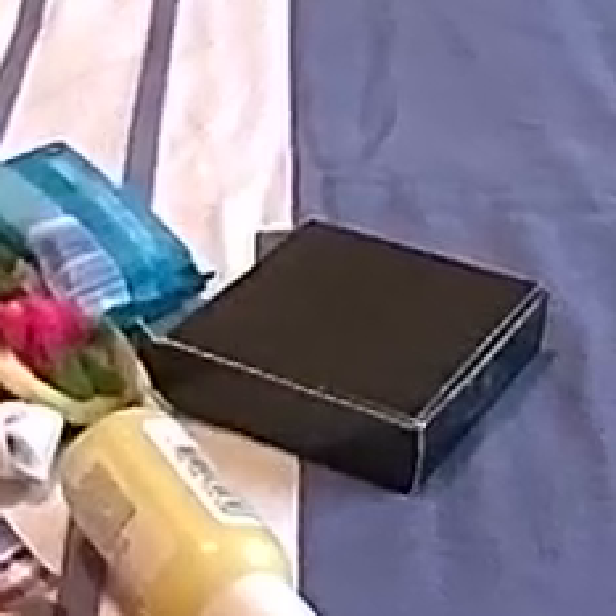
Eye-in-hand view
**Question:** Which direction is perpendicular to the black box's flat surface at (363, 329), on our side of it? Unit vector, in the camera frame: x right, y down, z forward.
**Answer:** (-0.02, -0.83, -0.55)

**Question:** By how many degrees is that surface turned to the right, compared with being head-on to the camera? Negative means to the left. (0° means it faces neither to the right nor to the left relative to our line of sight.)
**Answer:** 0

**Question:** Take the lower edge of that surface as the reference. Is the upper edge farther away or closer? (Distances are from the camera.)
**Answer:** Farther away

